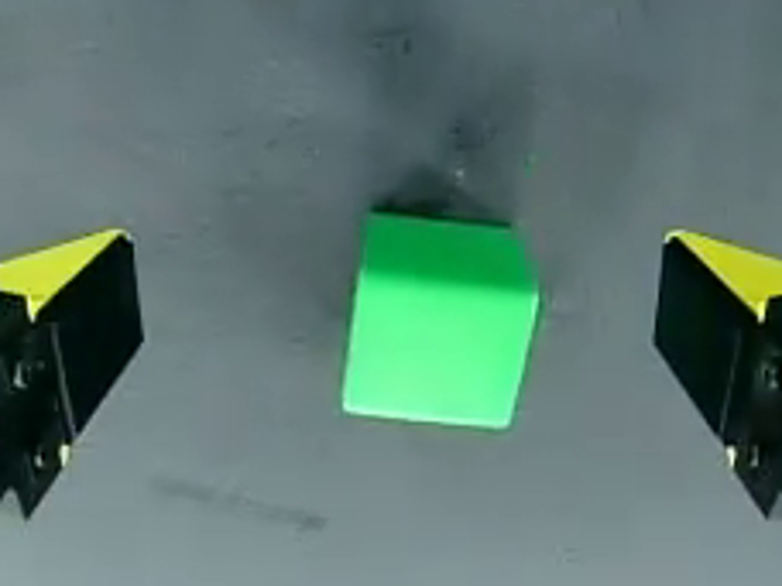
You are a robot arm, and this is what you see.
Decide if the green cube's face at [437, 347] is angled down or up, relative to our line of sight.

down

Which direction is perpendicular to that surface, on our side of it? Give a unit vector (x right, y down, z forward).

(-0.06, 0.43, -0.90)

